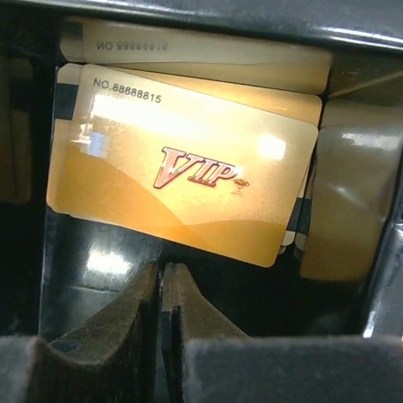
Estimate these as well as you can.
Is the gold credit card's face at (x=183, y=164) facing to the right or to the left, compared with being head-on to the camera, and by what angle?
Left by 5°

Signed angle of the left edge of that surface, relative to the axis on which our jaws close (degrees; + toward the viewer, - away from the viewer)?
-6

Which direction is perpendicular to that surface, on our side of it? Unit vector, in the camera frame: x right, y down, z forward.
(-0.04, 0.18, -0.98)

